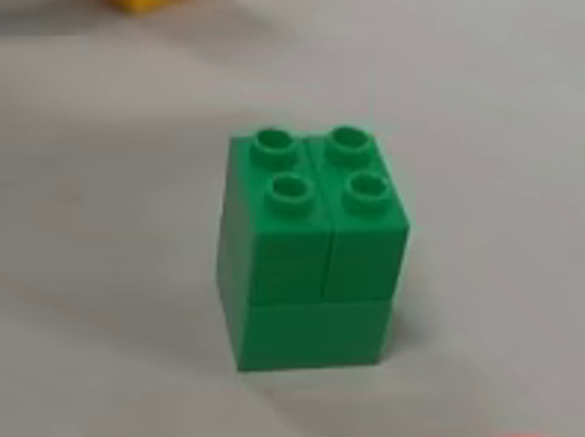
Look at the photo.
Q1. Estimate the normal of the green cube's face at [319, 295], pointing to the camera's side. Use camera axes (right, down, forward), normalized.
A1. (0.18, 0.65, -0.74)

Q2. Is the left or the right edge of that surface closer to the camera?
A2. the left edge

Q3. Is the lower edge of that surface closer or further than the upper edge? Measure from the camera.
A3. further

